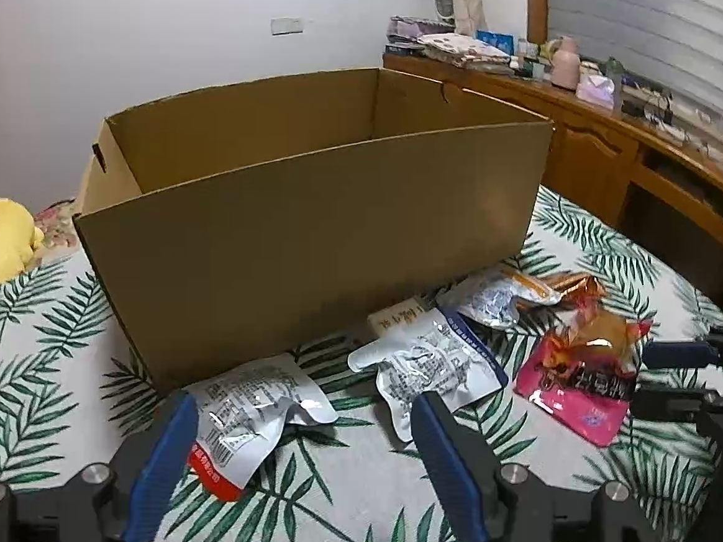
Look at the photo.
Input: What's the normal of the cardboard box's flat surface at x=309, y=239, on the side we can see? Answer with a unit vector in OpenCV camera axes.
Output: (0.52, 0.57, -0.64)
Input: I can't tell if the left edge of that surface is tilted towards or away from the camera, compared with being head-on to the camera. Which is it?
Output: towards
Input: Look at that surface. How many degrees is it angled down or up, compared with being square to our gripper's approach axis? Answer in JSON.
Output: {"direction": "down", "degrees": 27}
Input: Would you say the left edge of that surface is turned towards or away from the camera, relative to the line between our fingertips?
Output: towards
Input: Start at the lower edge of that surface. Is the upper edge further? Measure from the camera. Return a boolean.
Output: false
